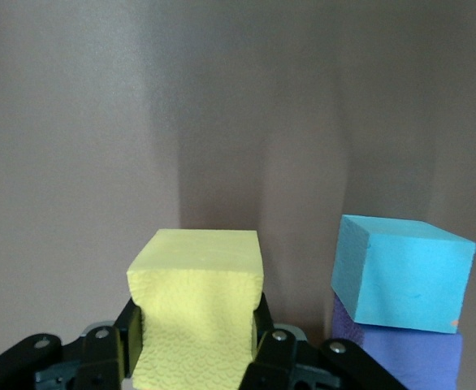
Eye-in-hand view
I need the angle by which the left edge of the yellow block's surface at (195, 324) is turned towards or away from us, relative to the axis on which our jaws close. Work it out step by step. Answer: Normal (right, down, forward): x=0.00, y=0.18, z=-0.98
Line between the fingertips: x=1.00, y=-0.02, z=0.06
Result: away by 3 deg
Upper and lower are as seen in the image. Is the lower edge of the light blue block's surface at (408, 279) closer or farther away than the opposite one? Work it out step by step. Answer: Normal (right, down, forward): x=-0.01, y=0.16, z=-0.99
Result: farther away
